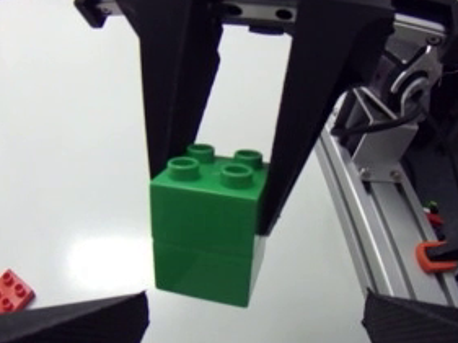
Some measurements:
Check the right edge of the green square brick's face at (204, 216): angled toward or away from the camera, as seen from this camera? Toward.
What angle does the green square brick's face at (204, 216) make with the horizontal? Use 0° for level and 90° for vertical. 68°.
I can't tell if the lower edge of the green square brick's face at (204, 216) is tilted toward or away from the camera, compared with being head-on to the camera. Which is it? Away.
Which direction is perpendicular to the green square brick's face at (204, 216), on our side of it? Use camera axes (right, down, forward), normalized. [-0.26, 0.32, -0.91]
